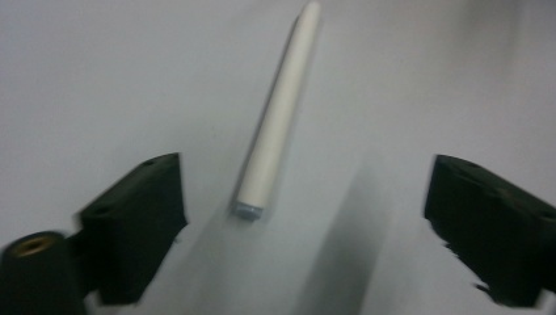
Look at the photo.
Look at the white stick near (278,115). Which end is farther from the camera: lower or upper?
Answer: Upper
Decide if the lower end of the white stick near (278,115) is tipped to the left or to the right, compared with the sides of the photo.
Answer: Left
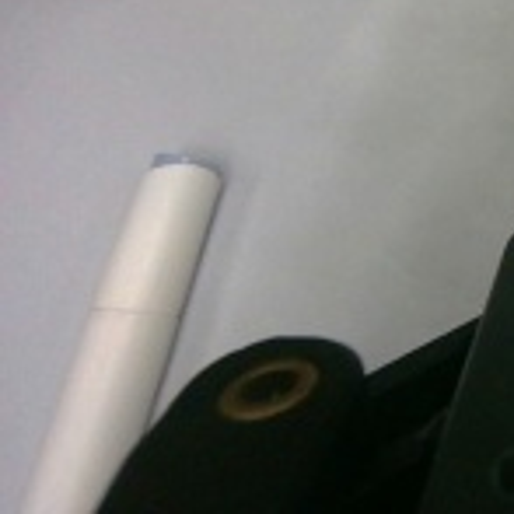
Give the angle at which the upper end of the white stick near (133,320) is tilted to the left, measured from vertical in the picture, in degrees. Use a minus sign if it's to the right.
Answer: -19
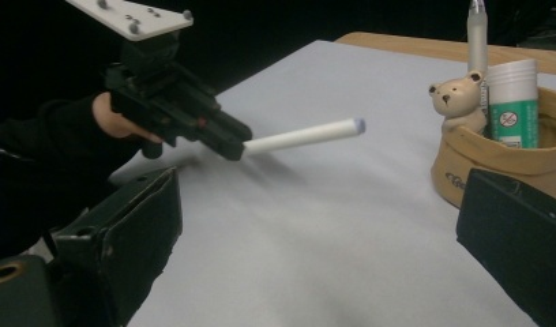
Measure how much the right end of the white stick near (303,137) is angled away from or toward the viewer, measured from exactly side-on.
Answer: 40° toward
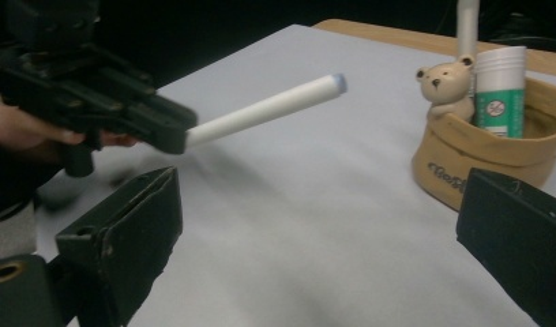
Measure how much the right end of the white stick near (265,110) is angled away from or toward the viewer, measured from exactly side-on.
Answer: 35° toward
